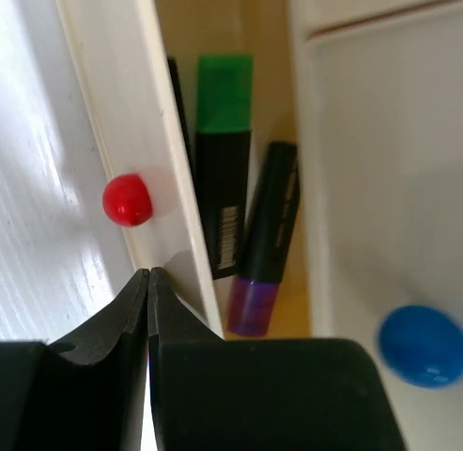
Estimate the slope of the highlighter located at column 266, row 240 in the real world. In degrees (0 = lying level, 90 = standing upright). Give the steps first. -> Ends: lower column 245, row 336; upper column 287, row 143
Axis, upper to lower (right, down, forward): (-0.18, 0.96, 0.19)
Up: (0.57, 0.26, -0.78)
Result: 0°
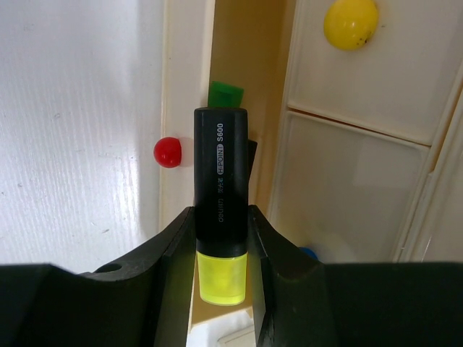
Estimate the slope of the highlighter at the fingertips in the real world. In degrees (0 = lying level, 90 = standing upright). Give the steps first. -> Ends: upper column 221, row 108; lower column 223, row 305
Axis, lower to upper (right, down, forward): (0.00, -0.99, -0.17)
Up: (0.45, 0.35, -0.82)
Result: 12°
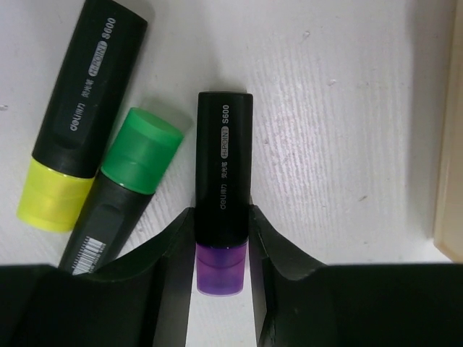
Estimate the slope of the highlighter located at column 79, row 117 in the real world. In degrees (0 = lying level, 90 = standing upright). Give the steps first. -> Ends: upper column 118, row 4; lower column 40, row 229
Axis, lower to upper (right, down, forward): (0.45, -0.86, -0.24)
Up: (0.05, 0.37, -0.93)
Result: 4°
